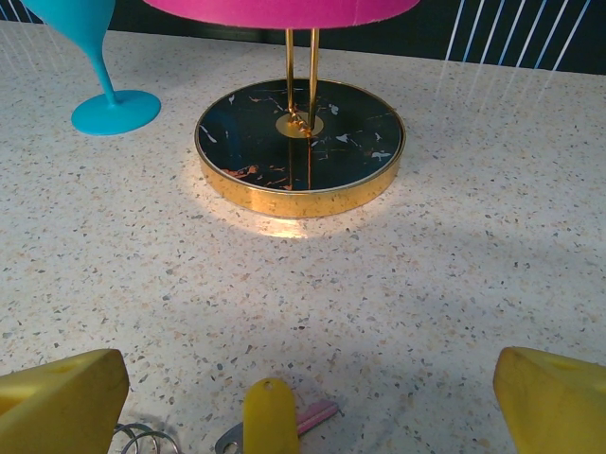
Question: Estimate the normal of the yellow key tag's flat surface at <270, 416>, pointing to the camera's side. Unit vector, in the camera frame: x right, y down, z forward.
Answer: (-0.04, -0.70, -0.72)

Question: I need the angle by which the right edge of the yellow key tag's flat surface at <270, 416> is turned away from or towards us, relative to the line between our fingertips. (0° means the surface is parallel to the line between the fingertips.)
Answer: 1° towards

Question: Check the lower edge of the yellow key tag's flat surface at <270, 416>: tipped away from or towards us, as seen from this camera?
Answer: towards

